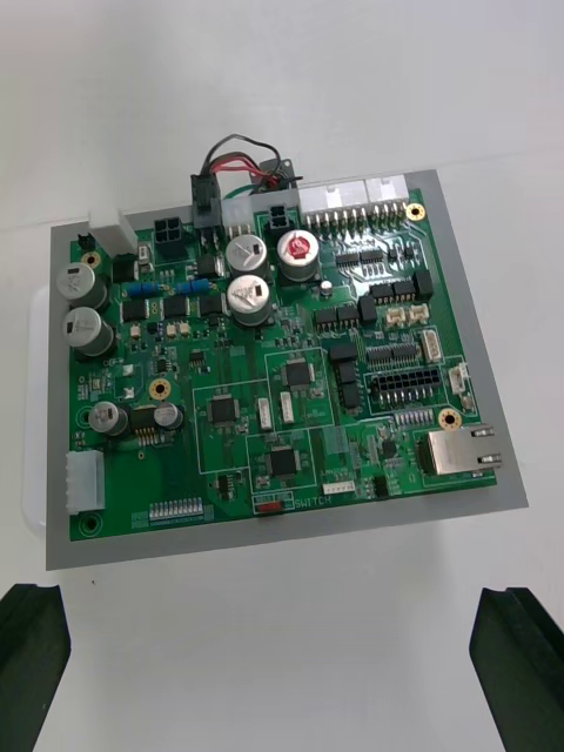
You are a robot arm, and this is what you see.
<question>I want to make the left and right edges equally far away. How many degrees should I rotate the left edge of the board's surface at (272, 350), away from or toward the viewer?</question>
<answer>Turn it toward the viewer by 5°.</answer>
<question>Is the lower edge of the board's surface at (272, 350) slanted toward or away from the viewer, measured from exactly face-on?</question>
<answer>Toward the viewer.</answer>
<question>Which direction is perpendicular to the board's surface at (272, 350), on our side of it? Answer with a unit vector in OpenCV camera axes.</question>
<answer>[-0.06, -0.27, -0.96]</answer>
